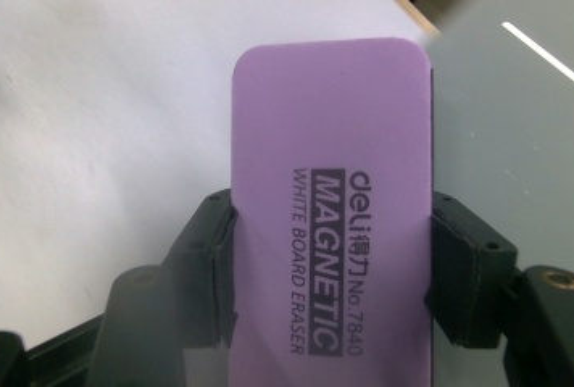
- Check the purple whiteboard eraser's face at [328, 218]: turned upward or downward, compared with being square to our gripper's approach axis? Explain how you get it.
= Normal (right, down, forward): x=-0.15, y=-0.04, z=-0.99
Fingers: x=0.02, y=-0.31, z=0.95
Result: Upward.
